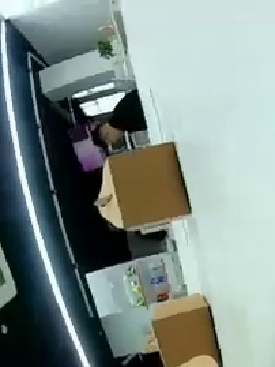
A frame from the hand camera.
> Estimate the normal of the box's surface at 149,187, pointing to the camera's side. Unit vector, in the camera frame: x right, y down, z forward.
[-0.04, -0.15, -0.99]
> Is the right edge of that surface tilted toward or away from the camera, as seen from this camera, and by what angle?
0°
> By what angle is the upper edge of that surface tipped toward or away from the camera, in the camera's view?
8° away from the camera
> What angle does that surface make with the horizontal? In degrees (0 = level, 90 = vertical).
88°
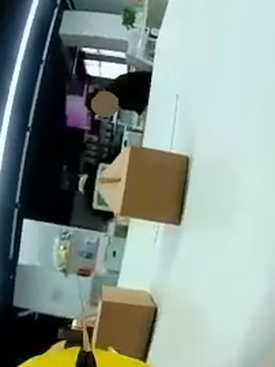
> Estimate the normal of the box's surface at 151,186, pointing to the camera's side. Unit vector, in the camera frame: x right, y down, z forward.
[0.14, -0.07, -0.99]
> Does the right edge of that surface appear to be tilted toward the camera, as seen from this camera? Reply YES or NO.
NO
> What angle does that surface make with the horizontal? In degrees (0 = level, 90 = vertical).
88°
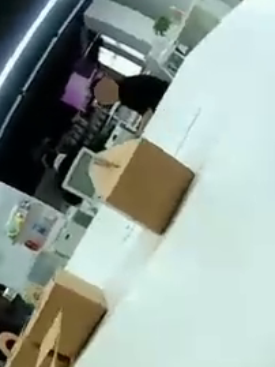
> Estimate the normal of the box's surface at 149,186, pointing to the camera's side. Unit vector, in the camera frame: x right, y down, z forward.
[0.23, 0.00, -0.97]
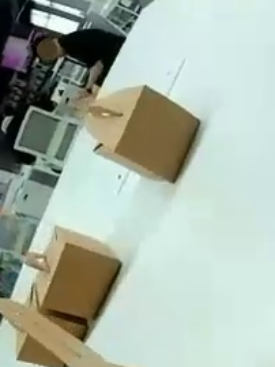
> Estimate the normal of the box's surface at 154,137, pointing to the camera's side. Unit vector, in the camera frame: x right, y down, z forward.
[0.38, 0.16, -0.91]
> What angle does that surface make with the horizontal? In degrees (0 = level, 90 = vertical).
89°
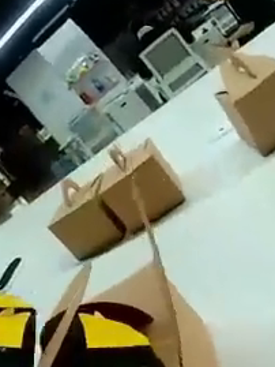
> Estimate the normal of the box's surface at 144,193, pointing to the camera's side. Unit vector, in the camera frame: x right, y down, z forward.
[0.00, 0.39, -0.92]
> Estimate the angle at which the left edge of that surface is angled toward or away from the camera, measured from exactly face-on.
1° toward the camera
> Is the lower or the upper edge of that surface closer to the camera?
the upper edge
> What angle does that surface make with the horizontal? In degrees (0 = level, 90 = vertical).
90°
